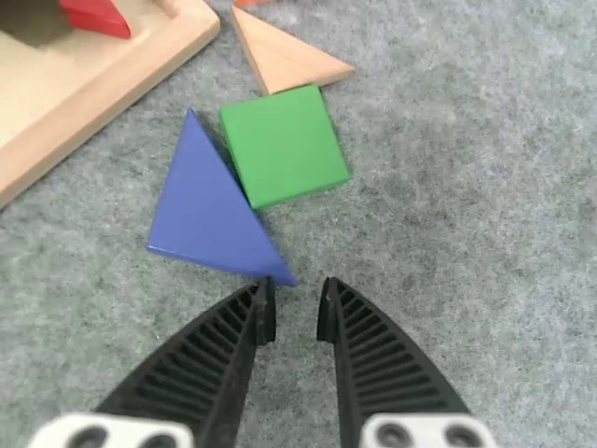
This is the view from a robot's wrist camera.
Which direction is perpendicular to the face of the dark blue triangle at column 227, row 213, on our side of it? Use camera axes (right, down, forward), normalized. x=0.19, y=-0.12, z=-0.97
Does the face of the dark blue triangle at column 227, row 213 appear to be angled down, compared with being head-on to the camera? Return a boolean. false
